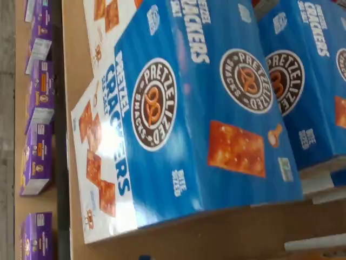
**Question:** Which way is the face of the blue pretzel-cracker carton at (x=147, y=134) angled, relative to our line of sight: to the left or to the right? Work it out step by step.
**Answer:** Normal (right, down, forward): [-0.85, -0.05, -0.53]
Result: left

